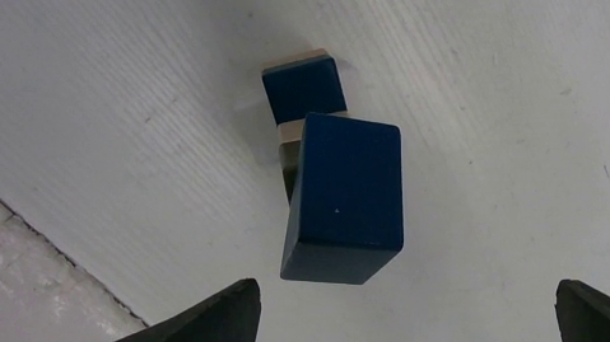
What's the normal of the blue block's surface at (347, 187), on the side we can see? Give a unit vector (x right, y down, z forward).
[0.12, -0.39, -0.91]

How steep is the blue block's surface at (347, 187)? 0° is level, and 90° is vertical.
42 deg

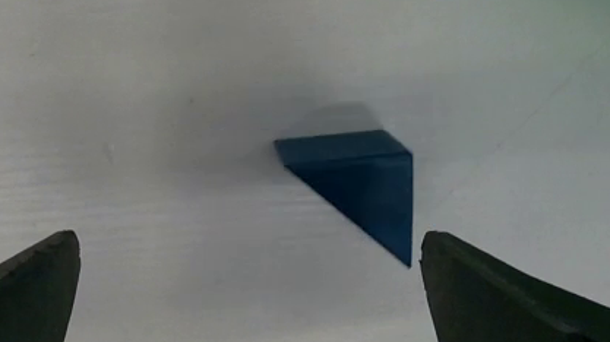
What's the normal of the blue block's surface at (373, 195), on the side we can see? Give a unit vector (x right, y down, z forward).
[0.17, 0.48, -0.86]

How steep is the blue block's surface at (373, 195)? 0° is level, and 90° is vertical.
9 deg

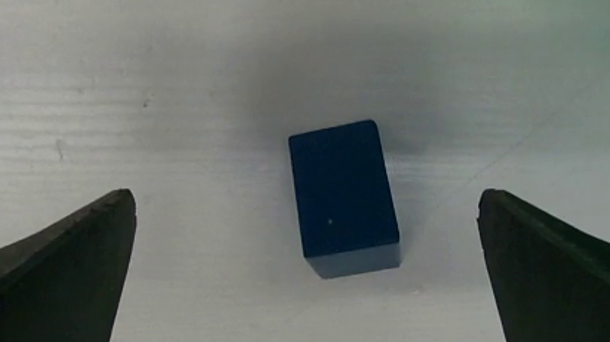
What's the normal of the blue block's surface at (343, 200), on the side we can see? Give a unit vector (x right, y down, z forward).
[-0.18, -0.36, -0.92]

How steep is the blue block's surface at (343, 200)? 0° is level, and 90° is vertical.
47 deg

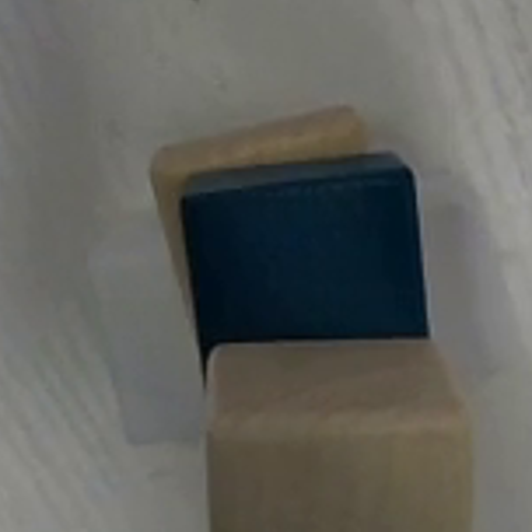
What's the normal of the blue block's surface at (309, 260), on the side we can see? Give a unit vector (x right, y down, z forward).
[0.00, 0.22, -0.98]

